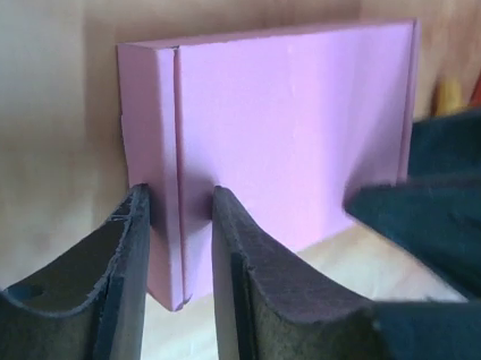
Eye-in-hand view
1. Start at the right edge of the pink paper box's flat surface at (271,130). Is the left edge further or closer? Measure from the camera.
Closer.
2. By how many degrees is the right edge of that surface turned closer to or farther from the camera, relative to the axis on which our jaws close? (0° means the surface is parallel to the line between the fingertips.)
36 degrees farther.
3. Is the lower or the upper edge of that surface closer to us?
Upper.
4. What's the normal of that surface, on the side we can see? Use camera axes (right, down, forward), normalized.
[0.68, 0.28, -0.68]
